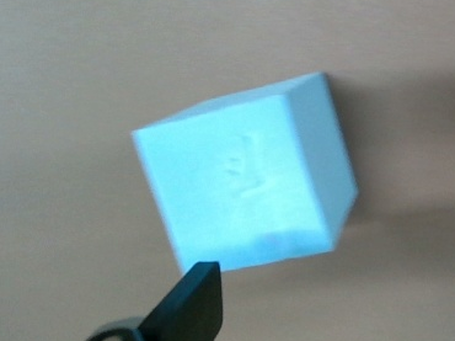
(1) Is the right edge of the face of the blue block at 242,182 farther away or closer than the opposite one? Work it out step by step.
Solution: Normal (right, down, forward): (-0.41, 0.29, -0.87)
Result: Closer.
